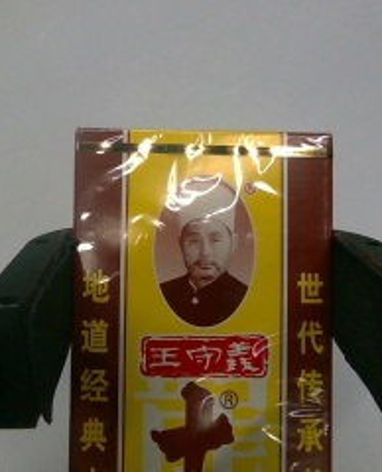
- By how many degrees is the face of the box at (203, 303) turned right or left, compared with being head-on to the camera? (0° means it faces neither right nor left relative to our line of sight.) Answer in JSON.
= {"direction": "right", "degrees": 6}
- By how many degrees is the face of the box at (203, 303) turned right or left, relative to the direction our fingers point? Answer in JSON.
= {"direction": "none", "degrees": 0}
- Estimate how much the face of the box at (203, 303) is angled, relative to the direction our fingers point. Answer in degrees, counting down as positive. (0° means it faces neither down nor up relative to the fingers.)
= -23
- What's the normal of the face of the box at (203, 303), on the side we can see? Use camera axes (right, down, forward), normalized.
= x=0.07, y=-0.10, z=-0.99
